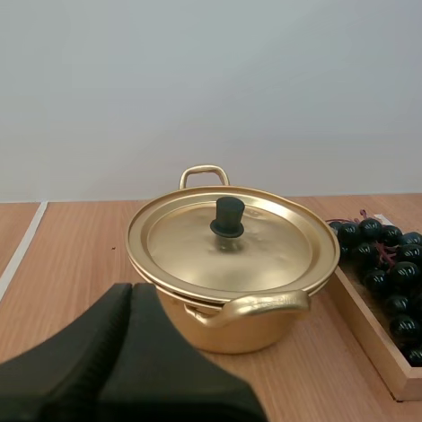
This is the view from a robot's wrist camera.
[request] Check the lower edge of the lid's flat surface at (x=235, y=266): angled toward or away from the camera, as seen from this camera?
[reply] toward
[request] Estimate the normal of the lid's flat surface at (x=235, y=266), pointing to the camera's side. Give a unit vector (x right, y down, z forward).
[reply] (0.07, -0.87, -0.48)
